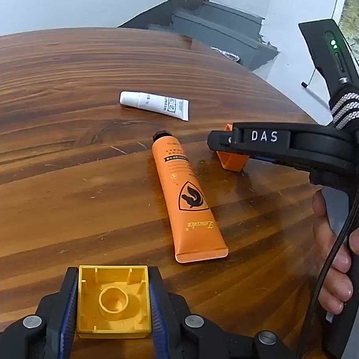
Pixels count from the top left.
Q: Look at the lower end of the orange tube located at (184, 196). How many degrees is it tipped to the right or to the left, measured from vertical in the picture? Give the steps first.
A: Ends: lower (203, 263); upper (161, 131)
Result: 17 deg right
